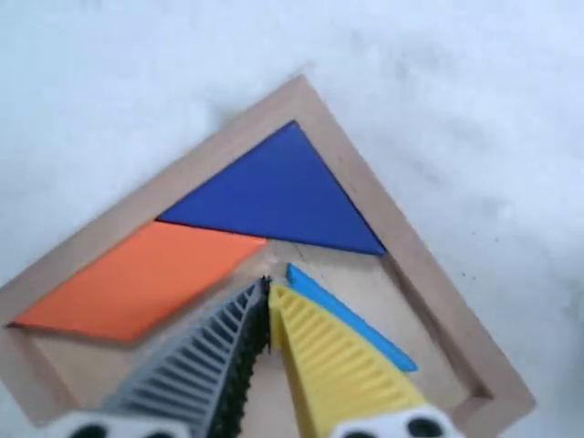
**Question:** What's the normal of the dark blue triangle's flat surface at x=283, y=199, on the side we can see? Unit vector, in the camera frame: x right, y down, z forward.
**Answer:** (0.01, -0.02, -1.00)

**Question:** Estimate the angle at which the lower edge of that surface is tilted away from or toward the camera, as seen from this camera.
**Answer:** 4° toward the camera.

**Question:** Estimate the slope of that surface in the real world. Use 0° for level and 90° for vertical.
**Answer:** 1°.

